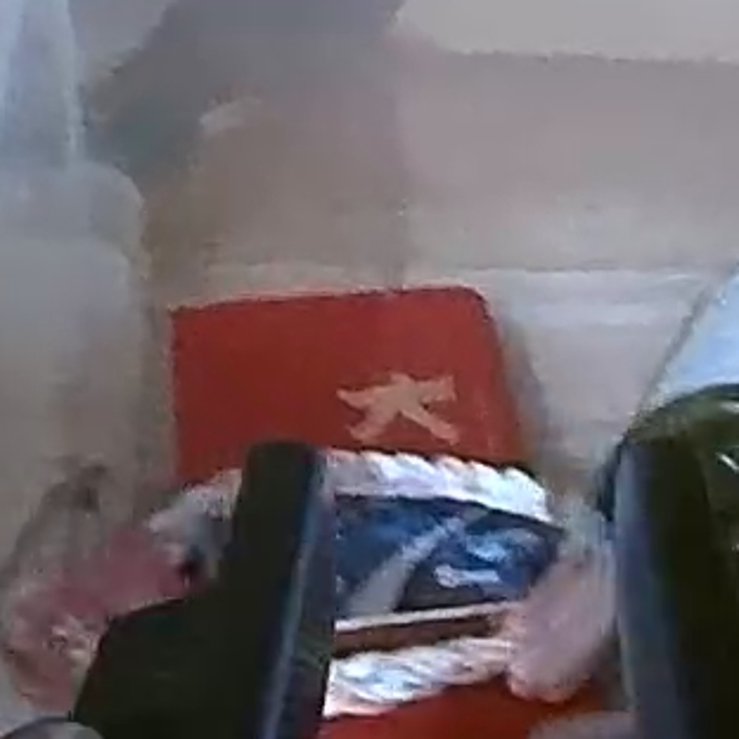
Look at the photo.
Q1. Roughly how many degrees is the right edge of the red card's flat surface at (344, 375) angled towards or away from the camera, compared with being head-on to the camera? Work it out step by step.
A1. Normal (right, down, forward): [0.01, -0.70, -0.71]
Result: 0°

